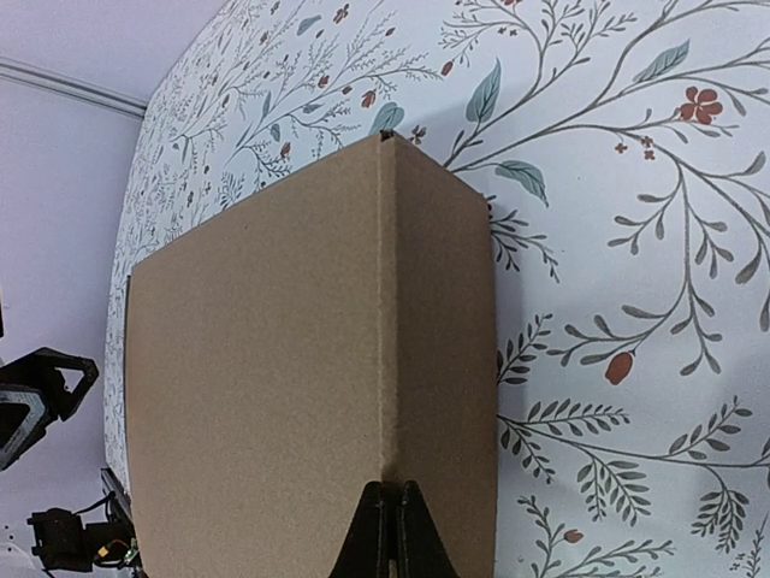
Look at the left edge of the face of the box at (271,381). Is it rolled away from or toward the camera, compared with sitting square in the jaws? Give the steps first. Normal (right, down, forward): x=-0.63, y=-0.14, z=-0.77
Line between the fingertips: x=1.00, y=-0.02, z=-0.01
Result: Away from the camera.
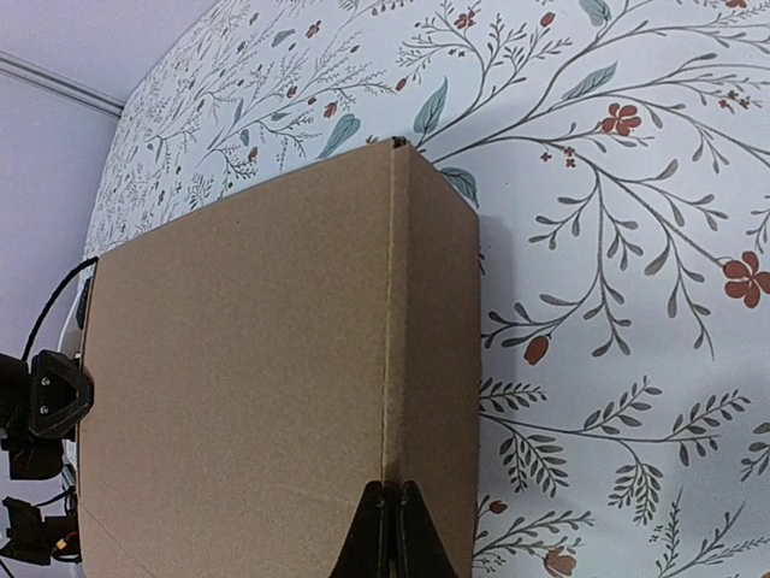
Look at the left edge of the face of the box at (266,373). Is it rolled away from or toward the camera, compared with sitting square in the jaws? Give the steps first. Normal (right, down, forward): x=-0.52, y=-0.21, z=-0.83
Line between the fingertips: x=1.00, y=-0.02, z=-0.01
Result: Away from the camera.
